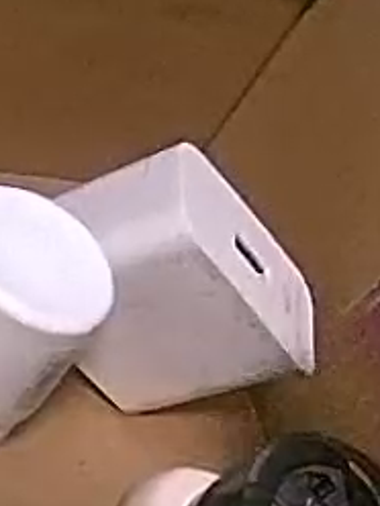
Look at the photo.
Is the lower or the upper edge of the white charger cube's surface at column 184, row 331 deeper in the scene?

Lower

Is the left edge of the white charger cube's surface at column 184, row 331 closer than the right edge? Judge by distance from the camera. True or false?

False

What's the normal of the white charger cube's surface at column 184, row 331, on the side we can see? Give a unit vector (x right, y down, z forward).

x=-0.08, y=0.74, z=-0.67

